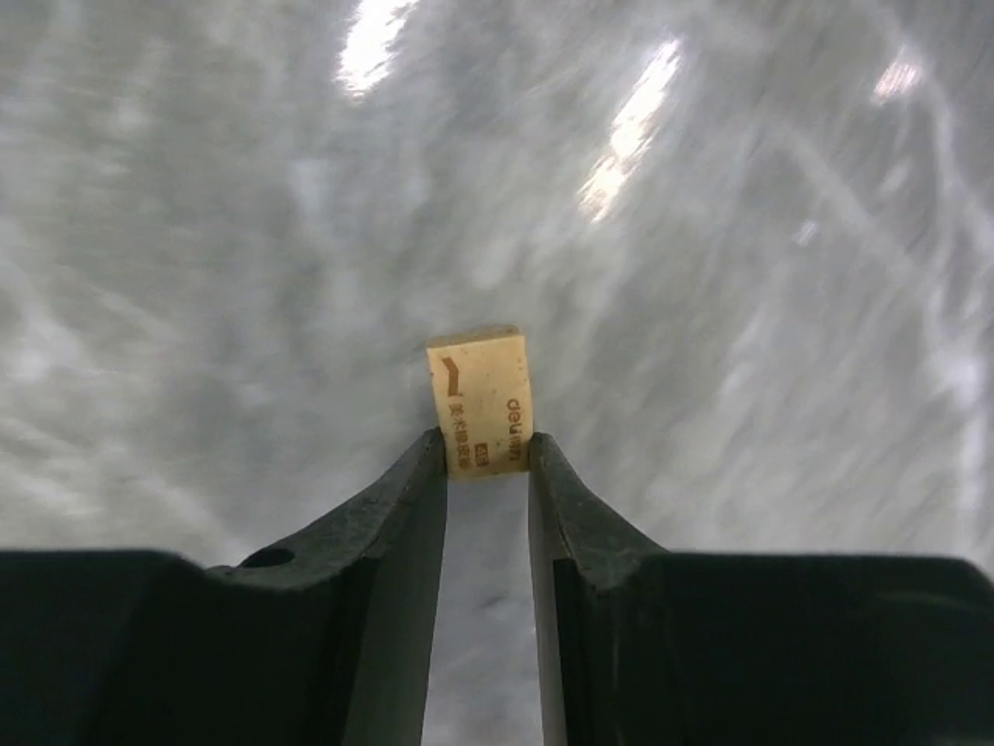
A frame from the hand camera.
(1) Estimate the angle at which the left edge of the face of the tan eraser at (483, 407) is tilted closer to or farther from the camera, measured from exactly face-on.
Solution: 2° closer.
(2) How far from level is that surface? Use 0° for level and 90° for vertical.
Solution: 4°.
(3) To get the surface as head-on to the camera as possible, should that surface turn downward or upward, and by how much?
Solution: Turn it 16° up.
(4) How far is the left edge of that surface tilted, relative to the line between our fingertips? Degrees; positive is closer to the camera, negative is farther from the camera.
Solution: 5
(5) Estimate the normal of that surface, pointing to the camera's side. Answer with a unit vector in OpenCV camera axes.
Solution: [0.06, 0.23, -0.97]
